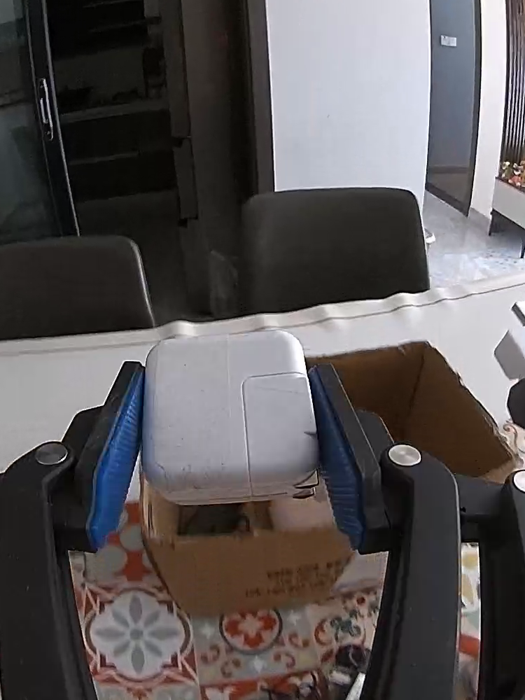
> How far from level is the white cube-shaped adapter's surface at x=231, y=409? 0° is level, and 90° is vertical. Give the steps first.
Normal (right, down, forward): x=-0.04, y=-0.53, z=-0.85
Up: x=-0.02, y=-0.77, z=-0.63
Result: 19°
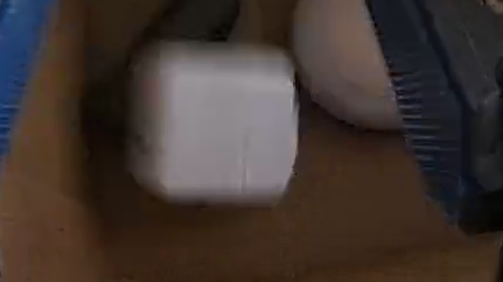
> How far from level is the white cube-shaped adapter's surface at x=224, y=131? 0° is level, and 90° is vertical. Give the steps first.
Normal (right, down, forward): x=0.12, y=0.02, z=-0.99
Up: x=0.03, y=-0.17, z=-0.99
Result: 12°
